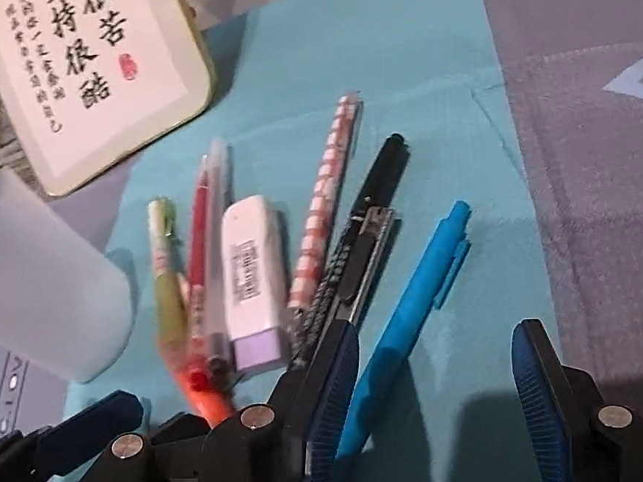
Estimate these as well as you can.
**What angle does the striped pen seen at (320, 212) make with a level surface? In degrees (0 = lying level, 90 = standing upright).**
1°

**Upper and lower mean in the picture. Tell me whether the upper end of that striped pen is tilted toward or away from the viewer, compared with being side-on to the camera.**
Away

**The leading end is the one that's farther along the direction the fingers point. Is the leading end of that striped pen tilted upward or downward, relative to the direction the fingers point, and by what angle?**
Up by 41°

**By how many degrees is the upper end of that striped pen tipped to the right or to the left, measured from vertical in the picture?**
Right by 13°

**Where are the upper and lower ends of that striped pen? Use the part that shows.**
(351, 92) and (295, 333)

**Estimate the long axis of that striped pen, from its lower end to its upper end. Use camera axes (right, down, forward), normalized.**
x=0.19, y=-0.86, z=0.48

